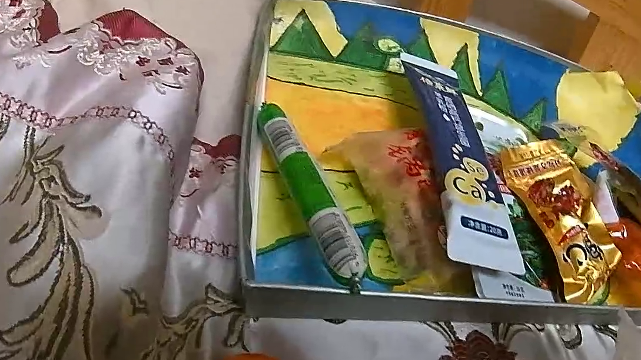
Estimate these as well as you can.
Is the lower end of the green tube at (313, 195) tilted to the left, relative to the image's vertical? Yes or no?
No

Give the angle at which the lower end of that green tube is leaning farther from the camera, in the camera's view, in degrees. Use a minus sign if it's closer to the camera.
-49

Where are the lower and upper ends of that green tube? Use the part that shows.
(361, 288) and (263, 104)

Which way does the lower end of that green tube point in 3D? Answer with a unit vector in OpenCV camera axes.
[0.34, 0.60, -0.73]

